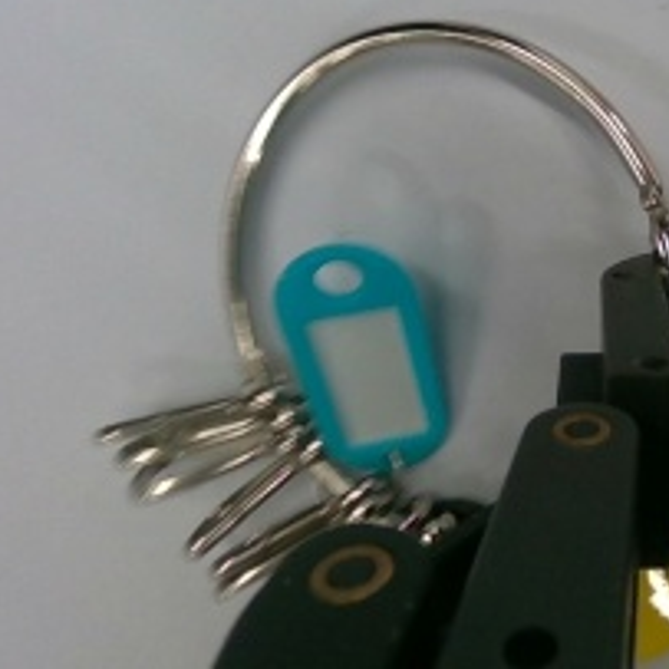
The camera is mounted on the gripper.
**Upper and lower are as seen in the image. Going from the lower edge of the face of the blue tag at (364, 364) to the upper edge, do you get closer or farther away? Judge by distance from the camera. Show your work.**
Normal (right, down, forward): (-0.39, 0.25, -0.89)
Result: closer

